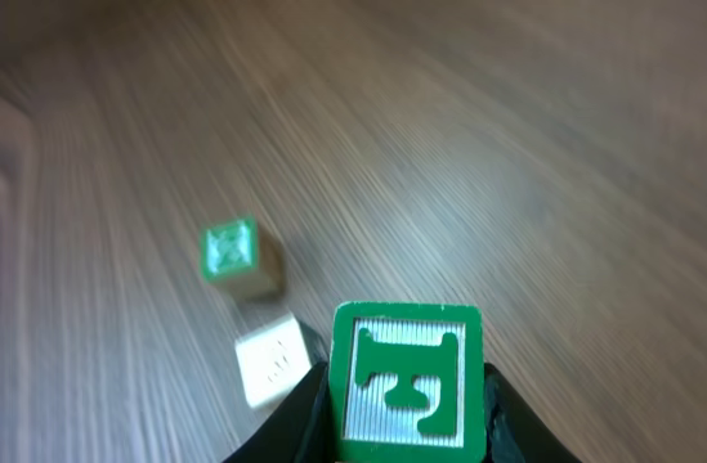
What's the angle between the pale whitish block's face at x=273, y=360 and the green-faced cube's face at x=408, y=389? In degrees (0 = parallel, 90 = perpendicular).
3 deg

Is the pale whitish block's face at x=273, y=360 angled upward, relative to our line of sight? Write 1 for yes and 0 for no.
1

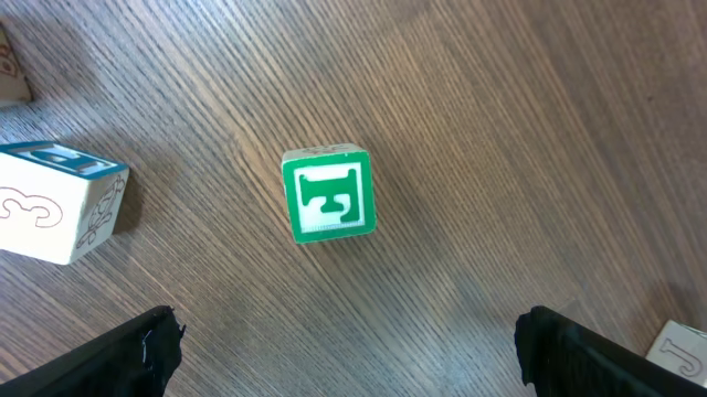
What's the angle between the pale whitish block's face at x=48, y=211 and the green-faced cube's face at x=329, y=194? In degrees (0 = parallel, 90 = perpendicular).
3 deg

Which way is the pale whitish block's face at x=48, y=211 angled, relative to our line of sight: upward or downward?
down

